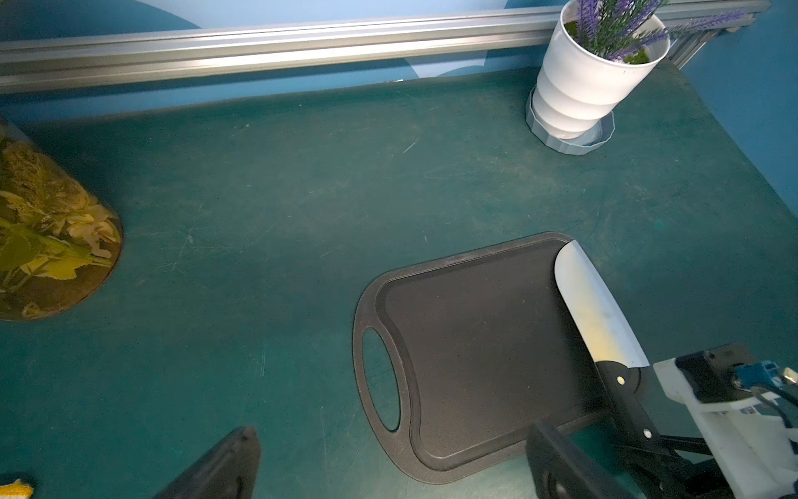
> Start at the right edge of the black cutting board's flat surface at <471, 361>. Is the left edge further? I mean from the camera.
No
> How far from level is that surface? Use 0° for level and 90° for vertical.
0 deg
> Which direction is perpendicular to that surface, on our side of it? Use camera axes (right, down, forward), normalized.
[0.11, -0.40, -0.91]
